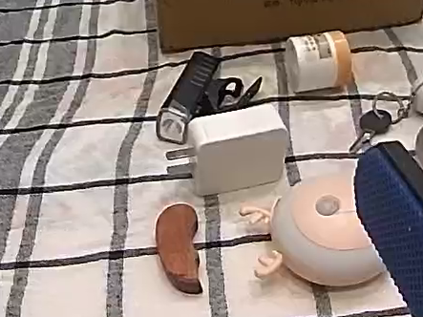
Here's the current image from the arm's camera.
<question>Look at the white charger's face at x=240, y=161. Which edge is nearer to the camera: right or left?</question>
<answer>The left edge</answer>
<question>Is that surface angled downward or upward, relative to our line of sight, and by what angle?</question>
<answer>Downward by 43°</answer>
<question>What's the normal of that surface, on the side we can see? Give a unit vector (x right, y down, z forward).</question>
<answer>(0.25, 0.65, -0.71)</answer>
